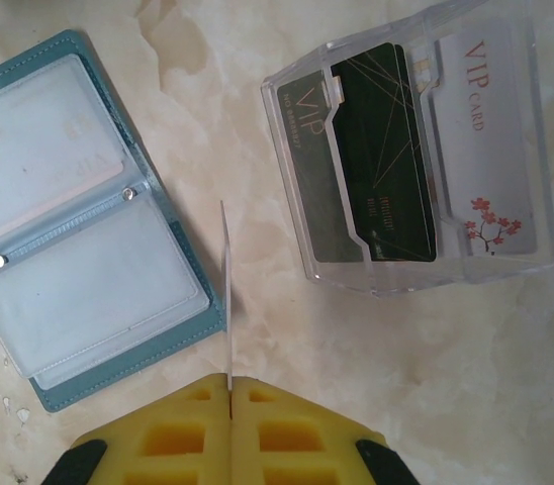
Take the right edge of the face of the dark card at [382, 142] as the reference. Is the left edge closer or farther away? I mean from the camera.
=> farther away
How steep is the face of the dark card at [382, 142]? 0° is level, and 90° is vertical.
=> 39°
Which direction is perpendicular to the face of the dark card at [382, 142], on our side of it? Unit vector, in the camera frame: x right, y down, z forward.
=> x=-0.48, y=0.28, z=-0.83
